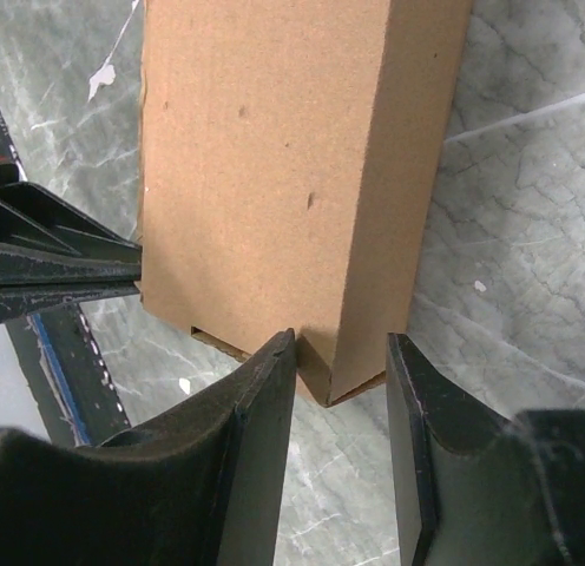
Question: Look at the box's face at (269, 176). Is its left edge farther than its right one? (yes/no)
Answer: yes

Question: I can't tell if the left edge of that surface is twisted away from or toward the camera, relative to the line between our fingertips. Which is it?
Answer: away

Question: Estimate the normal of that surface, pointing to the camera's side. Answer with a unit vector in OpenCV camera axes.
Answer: x=-0.66, y=0.16, z=-0.73

